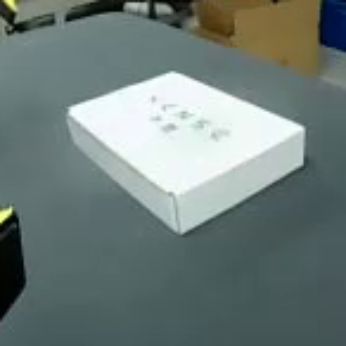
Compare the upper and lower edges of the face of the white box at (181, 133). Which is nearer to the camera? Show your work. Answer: Normal (right, down, forward): (-0.13, -0.82, -0.56)
Result: Lower
